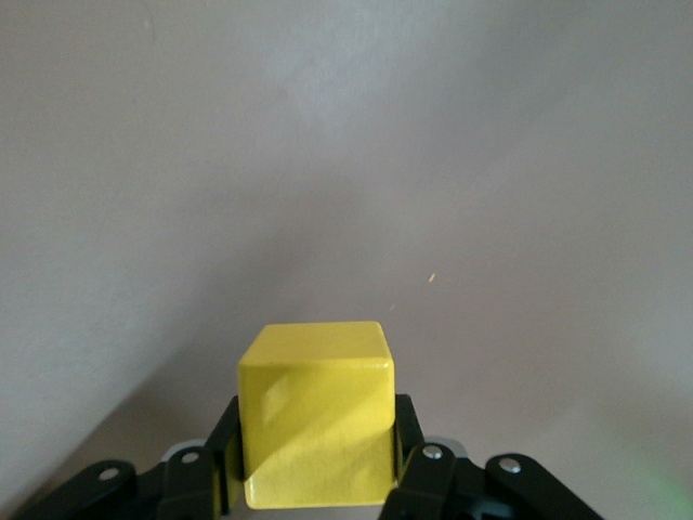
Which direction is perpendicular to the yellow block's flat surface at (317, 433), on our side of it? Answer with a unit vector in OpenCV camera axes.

x=0.00, y=0.02, z=-1.00

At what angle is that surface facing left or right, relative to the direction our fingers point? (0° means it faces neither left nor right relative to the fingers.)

0°.

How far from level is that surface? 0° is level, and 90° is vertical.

16°.

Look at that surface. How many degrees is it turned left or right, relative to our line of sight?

Left by 4°.

